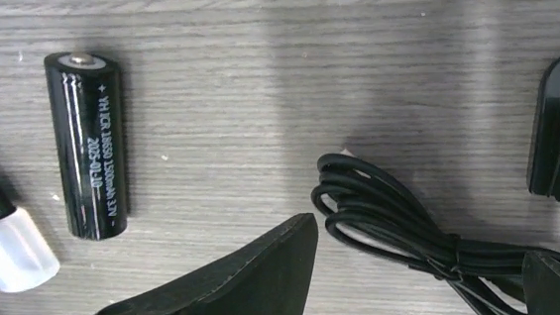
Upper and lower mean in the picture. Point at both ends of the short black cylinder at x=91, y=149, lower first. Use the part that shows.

x=100, y=239 and x=80, y=53

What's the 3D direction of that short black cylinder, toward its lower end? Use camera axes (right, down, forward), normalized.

[-0.14, 0.87, 0.47]

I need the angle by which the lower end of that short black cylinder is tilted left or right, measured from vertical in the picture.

Right by 6°

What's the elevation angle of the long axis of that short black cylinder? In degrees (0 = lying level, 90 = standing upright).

0°

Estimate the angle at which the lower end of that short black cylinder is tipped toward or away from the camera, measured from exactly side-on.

Away from the camera by 30°

